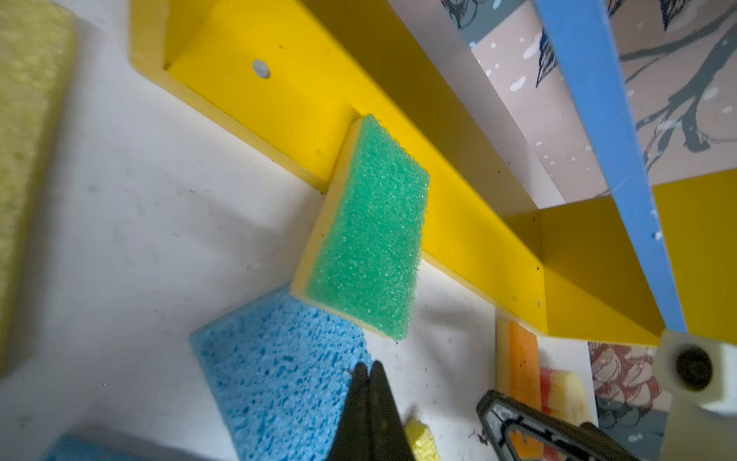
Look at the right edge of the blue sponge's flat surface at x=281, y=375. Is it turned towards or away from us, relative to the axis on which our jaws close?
Away
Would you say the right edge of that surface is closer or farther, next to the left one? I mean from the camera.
Farther
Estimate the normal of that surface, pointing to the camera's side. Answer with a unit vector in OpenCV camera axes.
x=0.66, y=-0.18, z=-0.73
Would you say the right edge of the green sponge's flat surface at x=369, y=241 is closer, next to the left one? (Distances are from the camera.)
No
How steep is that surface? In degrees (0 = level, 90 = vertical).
1 degree
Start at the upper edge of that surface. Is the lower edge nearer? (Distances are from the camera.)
Yes
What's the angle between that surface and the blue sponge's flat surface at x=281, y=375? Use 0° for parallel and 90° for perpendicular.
1 degree
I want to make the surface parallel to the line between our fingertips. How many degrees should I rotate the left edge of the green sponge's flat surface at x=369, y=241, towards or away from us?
Turn it 40 degrees away from us
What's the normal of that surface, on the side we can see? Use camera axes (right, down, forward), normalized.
x=0.66, y=-0.19, z=-0.73
